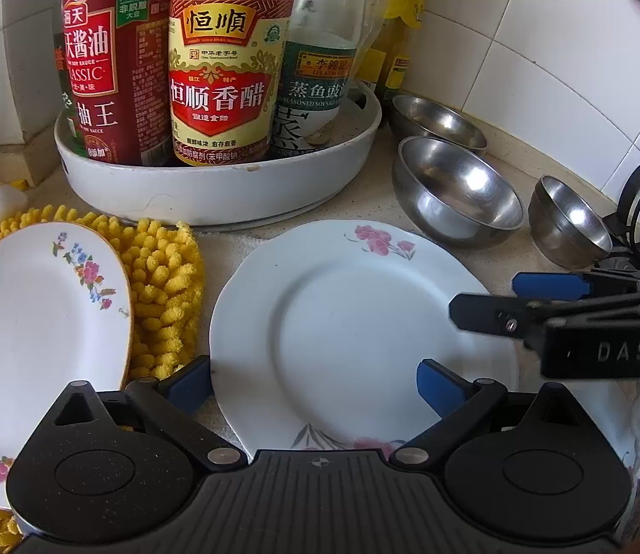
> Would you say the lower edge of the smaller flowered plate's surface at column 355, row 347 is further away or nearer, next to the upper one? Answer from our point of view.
Nearer.
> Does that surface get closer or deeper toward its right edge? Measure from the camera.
Deeper.
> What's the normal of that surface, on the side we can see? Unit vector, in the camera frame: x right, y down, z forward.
[0.20, -0.58, -0.79]
